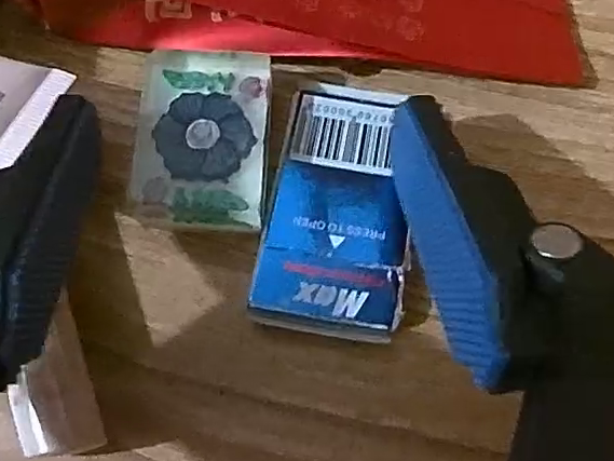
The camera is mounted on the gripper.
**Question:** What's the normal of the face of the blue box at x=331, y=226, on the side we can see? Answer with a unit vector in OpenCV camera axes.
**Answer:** (0.05, -0.29, -0.96)

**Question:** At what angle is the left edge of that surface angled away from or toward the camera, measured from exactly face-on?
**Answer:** Toward by 5 degrees

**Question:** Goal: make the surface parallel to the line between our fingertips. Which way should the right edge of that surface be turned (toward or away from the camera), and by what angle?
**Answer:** Turn it away from the camera by 3 degrees

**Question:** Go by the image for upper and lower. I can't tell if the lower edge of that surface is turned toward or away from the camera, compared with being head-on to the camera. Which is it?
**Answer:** Toward

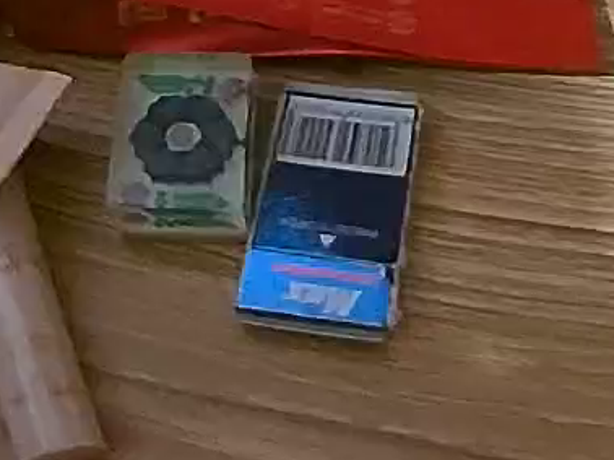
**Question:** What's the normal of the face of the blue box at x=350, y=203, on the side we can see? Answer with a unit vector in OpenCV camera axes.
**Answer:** (-0.02, -0.41, -0.91)

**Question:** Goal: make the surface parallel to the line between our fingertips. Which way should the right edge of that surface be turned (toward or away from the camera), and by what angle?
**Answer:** Turn it away from the camera by 3 degrees

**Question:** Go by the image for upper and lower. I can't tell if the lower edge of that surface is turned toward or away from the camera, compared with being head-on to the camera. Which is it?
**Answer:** Toward

